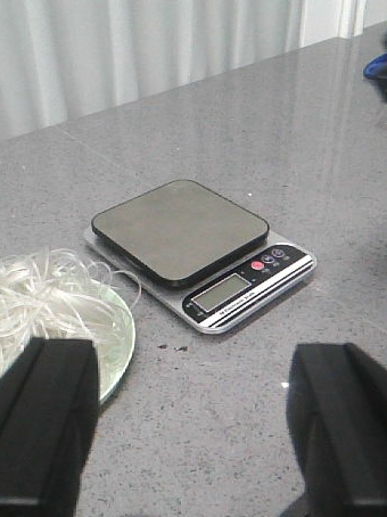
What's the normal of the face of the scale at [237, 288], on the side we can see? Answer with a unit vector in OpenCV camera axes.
(0.06, -0.74, -0.67)

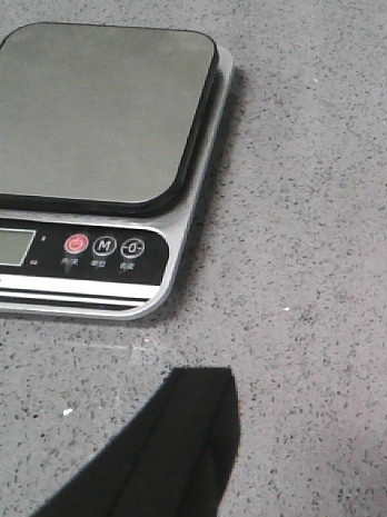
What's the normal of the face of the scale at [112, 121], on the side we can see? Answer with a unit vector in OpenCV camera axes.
(-0.22, -0.52, -0.83)

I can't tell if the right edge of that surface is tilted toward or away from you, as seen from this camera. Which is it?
toward

